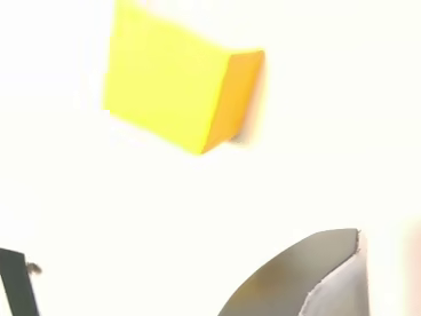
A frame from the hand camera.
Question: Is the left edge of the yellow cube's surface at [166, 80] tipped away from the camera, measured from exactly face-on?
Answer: Yes

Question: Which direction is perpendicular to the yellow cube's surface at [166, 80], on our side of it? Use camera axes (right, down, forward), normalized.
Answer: (-0.39, 0.22, -0.89)

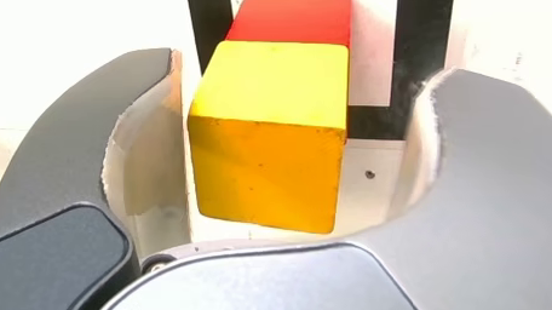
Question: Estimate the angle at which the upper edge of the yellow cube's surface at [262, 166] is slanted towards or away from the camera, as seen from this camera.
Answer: 33 deg towards

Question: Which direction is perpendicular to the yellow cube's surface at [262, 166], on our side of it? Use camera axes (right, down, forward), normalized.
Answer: (-0.14, 0.52, -0.84)

